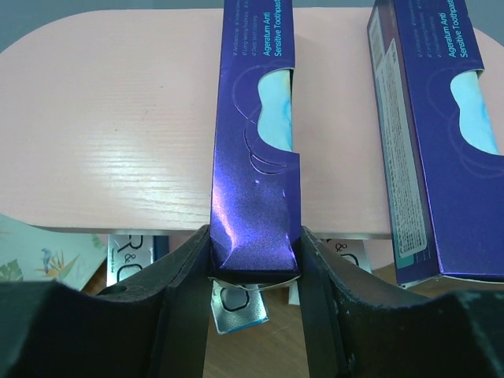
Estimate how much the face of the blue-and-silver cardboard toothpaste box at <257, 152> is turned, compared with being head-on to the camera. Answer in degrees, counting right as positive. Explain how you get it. Normal (right, down, forward): (-0.02, -0.36, -0.93)
Result: 0
